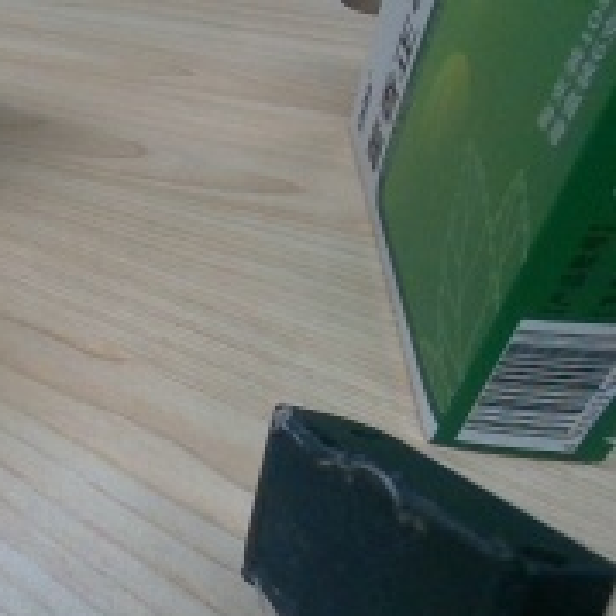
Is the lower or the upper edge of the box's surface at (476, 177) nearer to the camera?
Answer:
The lower edge.
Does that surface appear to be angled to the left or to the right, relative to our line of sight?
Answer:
To the left.
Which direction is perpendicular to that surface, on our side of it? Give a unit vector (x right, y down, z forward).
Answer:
x=-0.98, y=-0.08, z=-0.18
